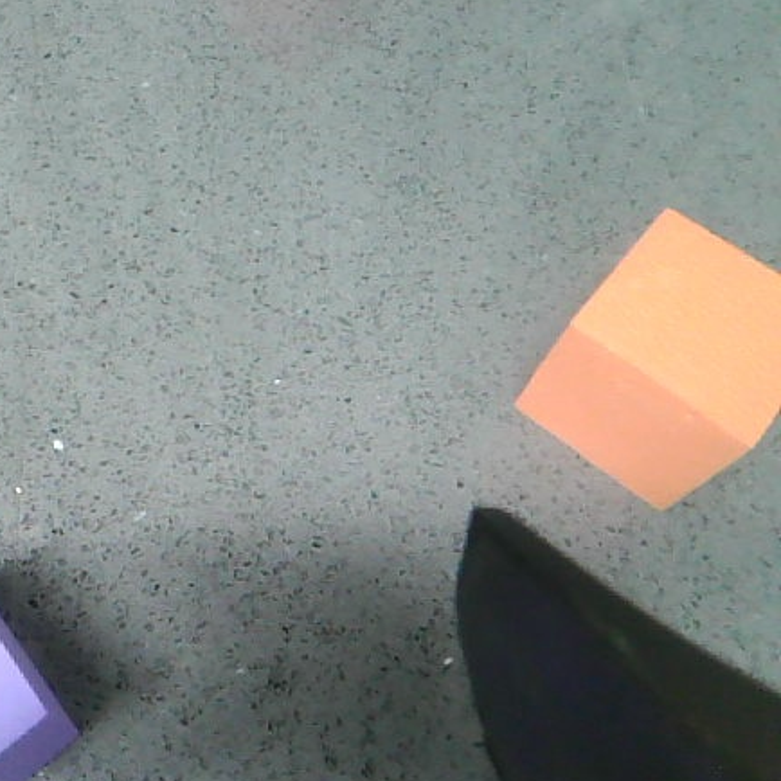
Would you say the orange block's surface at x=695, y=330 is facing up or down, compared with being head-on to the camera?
up

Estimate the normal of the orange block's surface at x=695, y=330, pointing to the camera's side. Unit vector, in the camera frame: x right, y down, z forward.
(0.15, -0.40, -0.90)

